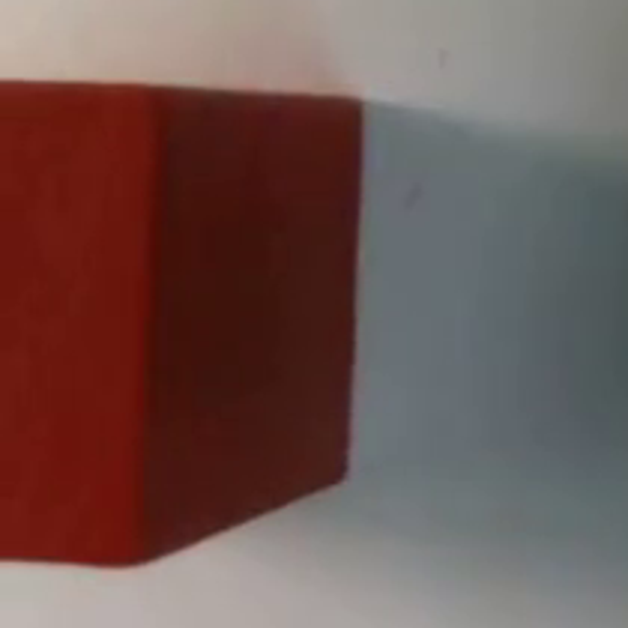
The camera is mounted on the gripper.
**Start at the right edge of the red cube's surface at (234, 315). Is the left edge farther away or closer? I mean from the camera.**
Closer.

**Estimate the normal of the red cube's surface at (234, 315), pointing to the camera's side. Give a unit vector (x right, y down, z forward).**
[0.91, 0.06, -0.41]

